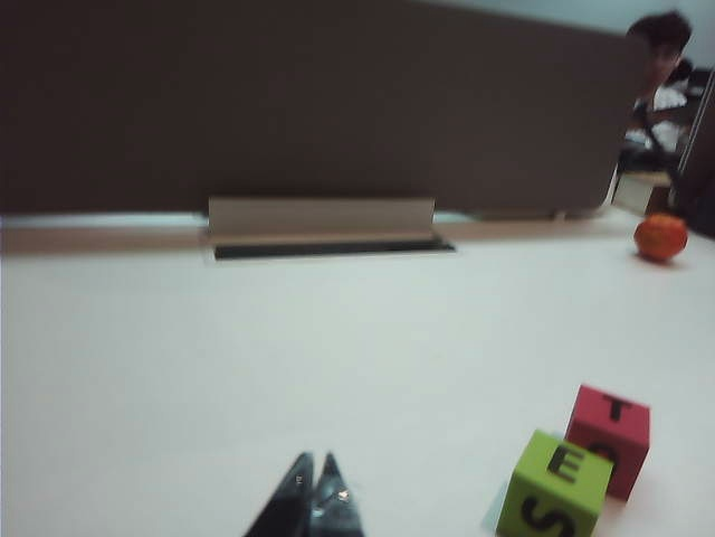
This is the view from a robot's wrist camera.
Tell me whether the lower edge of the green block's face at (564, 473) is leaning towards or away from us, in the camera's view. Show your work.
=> Normal (right, down, forward): [0.09, -0.91, -0.40]
Result: Towards
